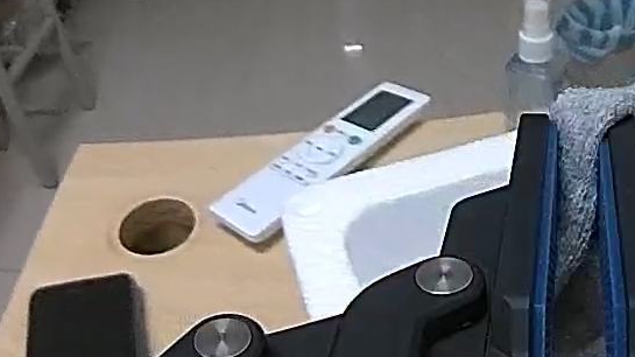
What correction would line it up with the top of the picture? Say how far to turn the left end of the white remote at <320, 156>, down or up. Turn it 36° up
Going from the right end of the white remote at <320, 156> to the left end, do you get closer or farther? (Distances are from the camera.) Closer
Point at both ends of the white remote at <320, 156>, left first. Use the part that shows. <221, 227> and <420, 84>
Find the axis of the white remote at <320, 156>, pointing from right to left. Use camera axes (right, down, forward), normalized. x=-0.71, y=0.53, z=-0.46
